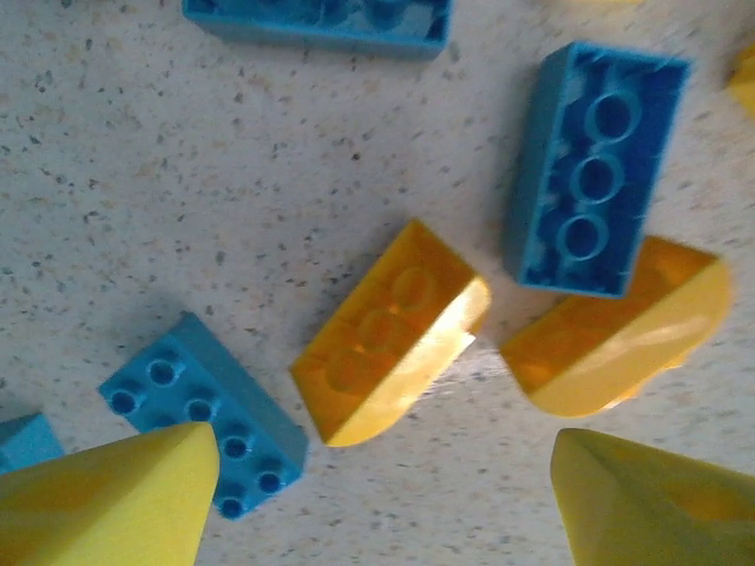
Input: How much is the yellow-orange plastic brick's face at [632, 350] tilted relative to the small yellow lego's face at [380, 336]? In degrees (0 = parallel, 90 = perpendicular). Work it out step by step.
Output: Normal (right, down, forward): [0.02, 0.28, -0.96]
Other normal: [-0.67, -0.39, -0.63]
Result: 62 degrees
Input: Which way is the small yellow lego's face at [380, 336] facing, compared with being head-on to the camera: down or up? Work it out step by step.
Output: Normal (right, down, forward): [-0.67, -0.39, -0.63]
Result: up
